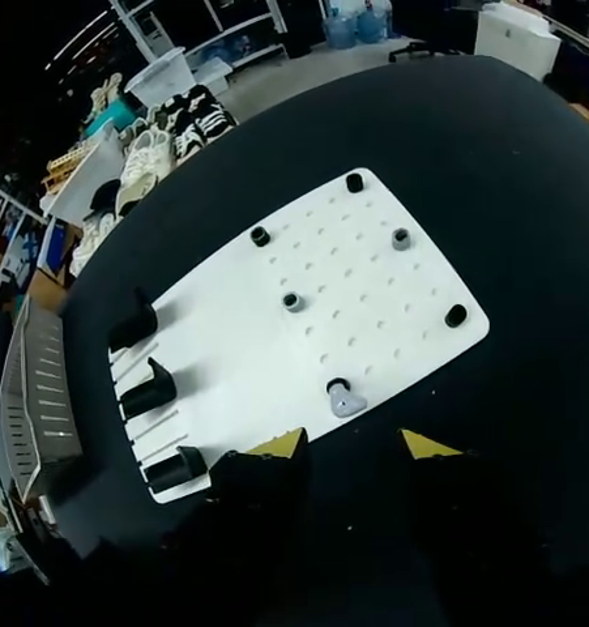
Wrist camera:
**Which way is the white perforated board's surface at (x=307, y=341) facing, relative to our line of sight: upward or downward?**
up

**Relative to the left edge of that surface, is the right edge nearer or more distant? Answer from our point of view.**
nearer

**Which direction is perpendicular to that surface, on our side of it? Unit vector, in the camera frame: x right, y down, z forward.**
x=-0.33, y=-0.25, z=-0.91

